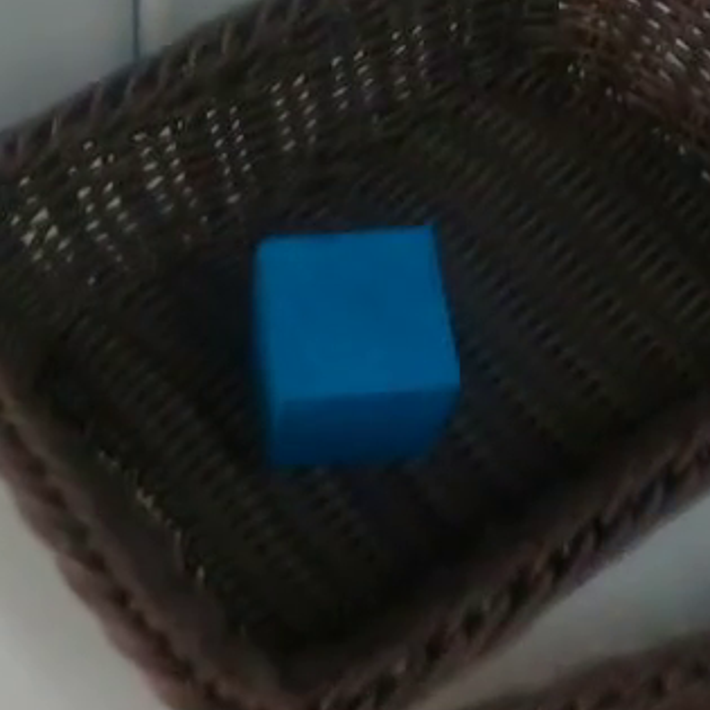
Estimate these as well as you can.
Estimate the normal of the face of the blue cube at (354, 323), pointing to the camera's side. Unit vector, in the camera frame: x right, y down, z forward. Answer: [0.13, -0.44, -0.89]
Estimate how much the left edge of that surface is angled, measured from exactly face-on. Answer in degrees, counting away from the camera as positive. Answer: -8
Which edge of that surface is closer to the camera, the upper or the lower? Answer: the lower edge
